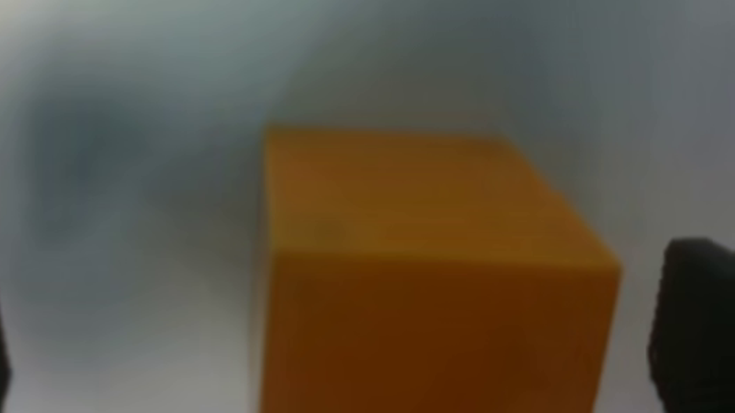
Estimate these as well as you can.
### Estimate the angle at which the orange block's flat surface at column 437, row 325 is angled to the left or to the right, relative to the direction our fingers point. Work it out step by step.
Normal (right, down, forward): (0.16, 0.36, -0.92)
Fingers: (-0.09, -0.51, 0.85)
Result: right by 4°

